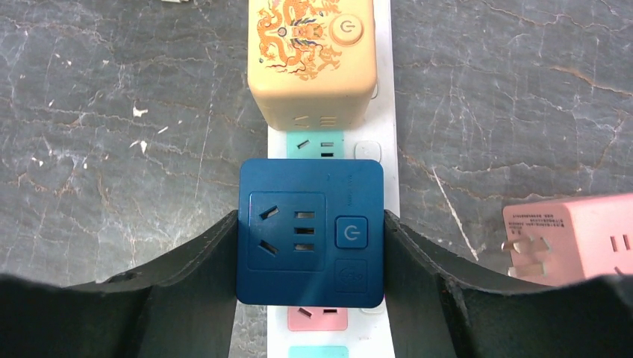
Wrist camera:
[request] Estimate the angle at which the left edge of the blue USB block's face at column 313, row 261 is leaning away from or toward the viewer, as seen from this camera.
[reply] 3 deg away
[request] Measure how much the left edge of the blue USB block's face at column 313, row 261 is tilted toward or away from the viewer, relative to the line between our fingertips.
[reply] 3 deg away
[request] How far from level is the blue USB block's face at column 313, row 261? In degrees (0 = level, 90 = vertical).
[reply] 3 deg
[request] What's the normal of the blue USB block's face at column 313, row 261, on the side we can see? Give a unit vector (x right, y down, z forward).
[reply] [-0.04, -0.12, -0.99]
